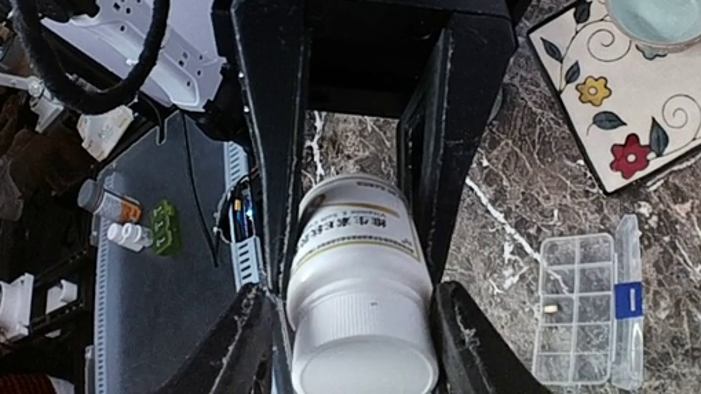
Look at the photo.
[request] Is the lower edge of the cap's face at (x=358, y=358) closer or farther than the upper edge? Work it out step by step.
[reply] Normal (right, down, forward): x=0.00, y=0.46, z=-0.89
Result: Farther.
